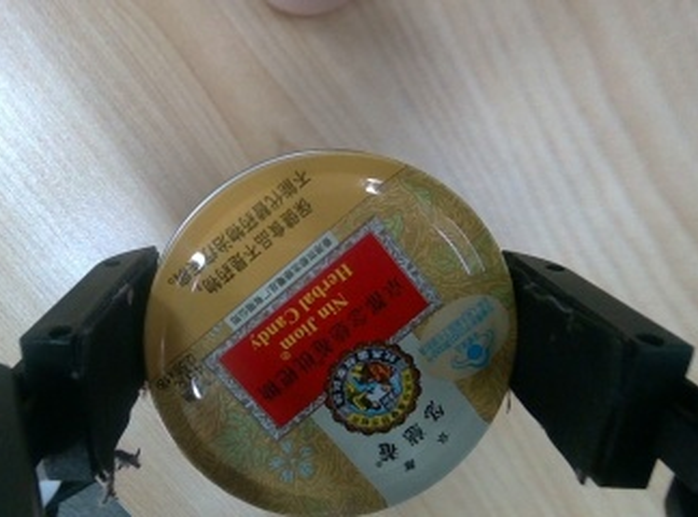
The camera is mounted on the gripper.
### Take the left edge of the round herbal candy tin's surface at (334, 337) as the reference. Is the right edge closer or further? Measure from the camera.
Further

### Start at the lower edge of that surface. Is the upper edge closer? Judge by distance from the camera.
Yes

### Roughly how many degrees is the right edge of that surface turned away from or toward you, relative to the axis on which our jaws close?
2° away

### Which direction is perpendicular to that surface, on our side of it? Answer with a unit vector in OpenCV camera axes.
(0.18, 0.10, -0.98)

